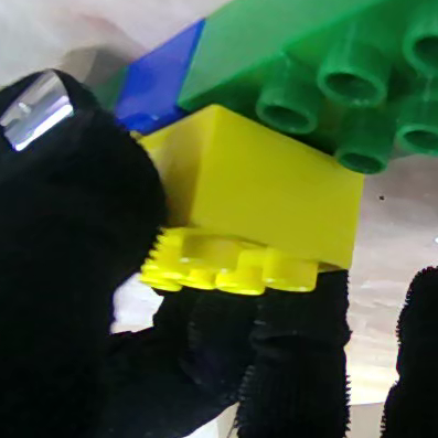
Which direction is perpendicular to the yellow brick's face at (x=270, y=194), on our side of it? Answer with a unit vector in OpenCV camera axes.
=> (0.49, -0.02, -0.87)
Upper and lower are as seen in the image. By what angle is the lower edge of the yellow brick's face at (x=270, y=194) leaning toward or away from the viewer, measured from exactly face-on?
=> 4 degrees toward the viewer
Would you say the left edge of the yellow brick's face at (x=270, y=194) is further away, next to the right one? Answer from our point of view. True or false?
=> false
